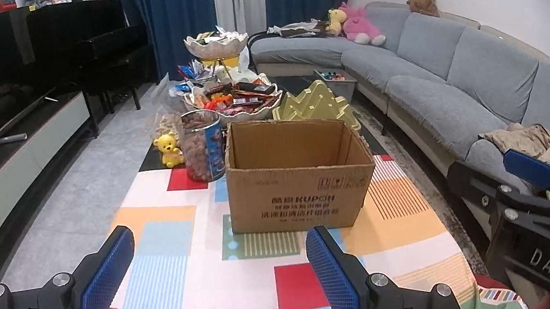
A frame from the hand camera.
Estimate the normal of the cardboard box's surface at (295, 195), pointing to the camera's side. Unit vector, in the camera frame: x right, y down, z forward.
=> x=0.09, y=0.59, z=-0.80
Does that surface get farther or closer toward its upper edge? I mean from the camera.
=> closer
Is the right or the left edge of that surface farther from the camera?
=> the right edge
